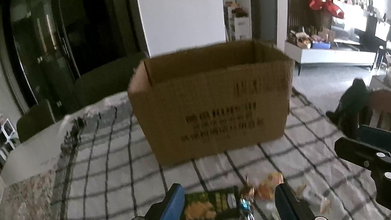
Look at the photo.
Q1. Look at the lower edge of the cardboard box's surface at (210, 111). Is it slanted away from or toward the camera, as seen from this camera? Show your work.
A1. Normal (right, down, forward): [0.11, 0.56, -0.82]
Result: Away

